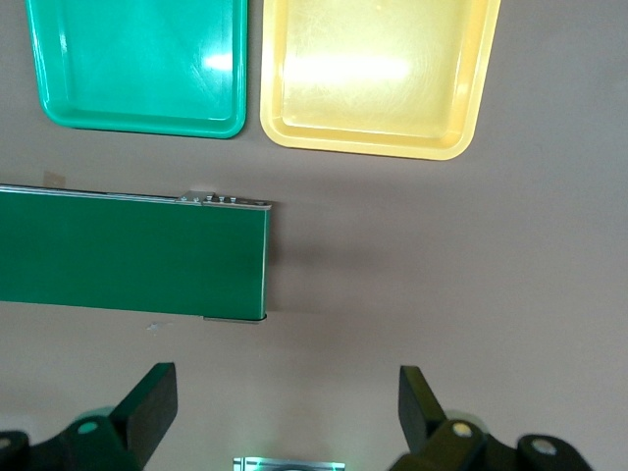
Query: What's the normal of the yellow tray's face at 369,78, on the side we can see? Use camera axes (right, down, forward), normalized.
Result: [-0.02, 0.31, -0.95]
